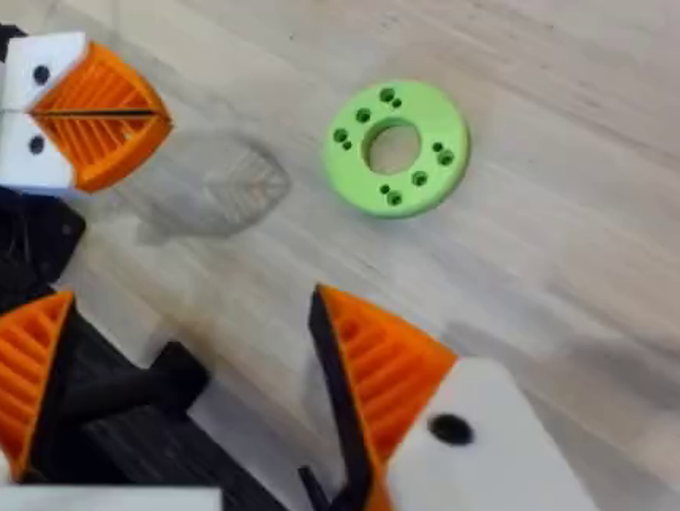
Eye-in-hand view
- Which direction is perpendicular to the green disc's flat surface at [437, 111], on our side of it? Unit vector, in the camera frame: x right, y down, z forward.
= [-0.22, -0.07, -0.97]
